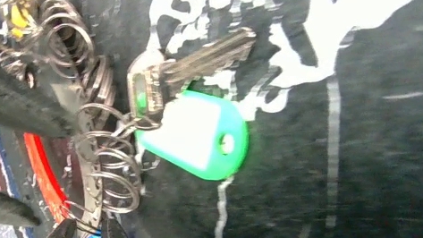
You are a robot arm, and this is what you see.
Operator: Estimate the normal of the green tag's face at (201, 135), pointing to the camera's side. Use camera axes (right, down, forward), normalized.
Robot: x=-0.71, y=0.11, z=-0.69
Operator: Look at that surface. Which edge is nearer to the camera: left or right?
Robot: Right
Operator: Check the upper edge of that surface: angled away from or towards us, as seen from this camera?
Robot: Towards
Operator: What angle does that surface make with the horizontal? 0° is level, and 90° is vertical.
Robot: 3°
